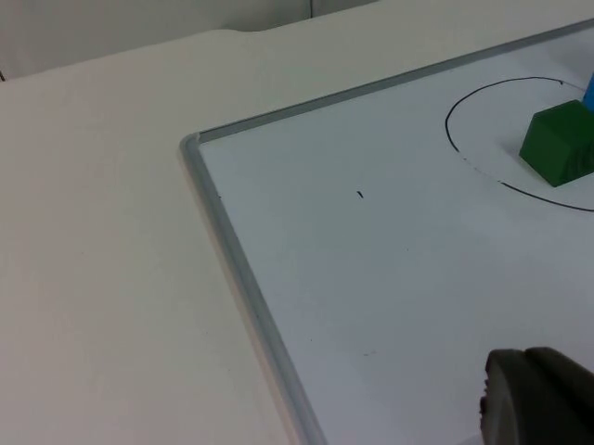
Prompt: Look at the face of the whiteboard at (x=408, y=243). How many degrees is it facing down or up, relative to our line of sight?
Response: Up by 40°

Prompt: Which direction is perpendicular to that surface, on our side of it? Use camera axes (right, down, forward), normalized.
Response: x=-0.05, y=-0.67, z=-0.74

